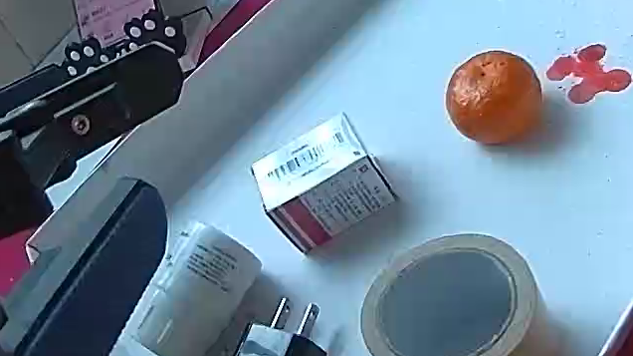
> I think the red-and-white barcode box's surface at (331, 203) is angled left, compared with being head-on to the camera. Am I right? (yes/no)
No.
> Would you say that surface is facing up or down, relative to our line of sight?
Down.
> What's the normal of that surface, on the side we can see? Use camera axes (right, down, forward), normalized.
[0.26, 0.60, -0.76]
